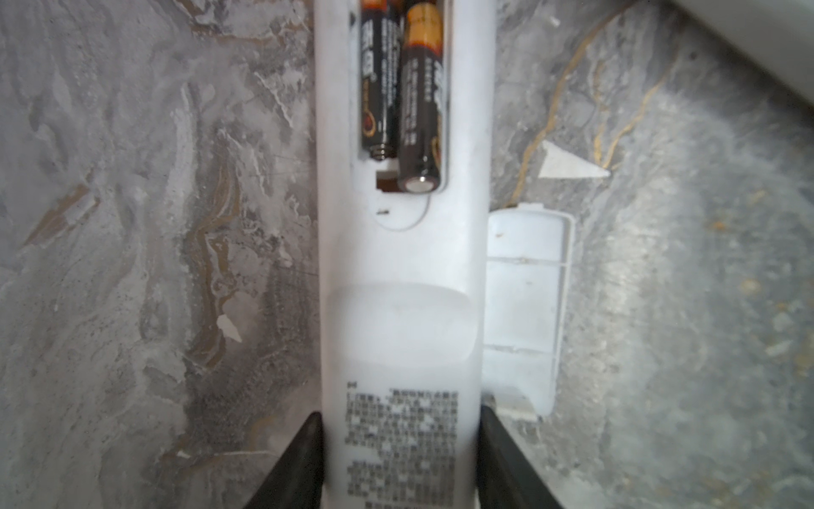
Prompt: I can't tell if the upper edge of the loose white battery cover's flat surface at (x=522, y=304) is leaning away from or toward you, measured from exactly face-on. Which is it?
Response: toward

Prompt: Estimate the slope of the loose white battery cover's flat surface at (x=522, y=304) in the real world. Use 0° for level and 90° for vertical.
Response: 1°

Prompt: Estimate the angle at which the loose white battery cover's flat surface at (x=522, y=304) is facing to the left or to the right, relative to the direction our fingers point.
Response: left by 14°

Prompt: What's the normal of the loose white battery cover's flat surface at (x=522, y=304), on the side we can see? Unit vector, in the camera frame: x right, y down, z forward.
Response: x=-0.19, y=0.09, z=-0.98

